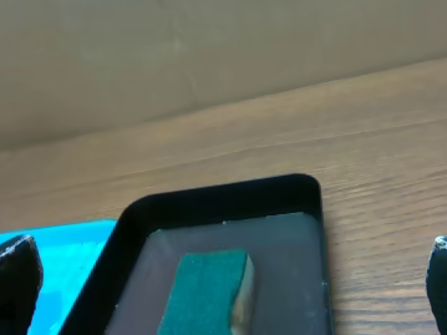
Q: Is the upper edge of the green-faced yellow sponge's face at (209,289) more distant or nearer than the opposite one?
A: more distant
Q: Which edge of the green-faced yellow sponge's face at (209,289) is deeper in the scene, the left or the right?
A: the left edge
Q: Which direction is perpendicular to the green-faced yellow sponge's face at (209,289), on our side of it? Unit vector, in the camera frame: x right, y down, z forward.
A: x=-0.25, y=-0.85, z=-0.46
